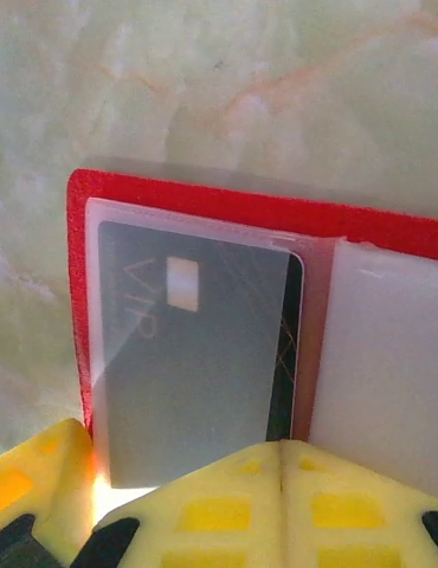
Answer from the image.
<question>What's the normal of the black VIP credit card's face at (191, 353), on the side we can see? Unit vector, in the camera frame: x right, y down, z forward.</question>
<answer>[-0.59, 0.21, -0.78]</answer>
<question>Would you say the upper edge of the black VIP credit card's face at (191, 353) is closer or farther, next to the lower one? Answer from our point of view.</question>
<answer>closer</answer>
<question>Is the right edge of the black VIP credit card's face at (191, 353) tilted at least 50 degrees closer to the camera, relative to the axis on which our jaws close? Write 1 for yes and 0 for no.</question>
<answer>0</answer>
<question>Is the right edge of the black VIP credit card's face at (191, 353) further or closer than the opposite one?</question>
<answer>closer</answer>
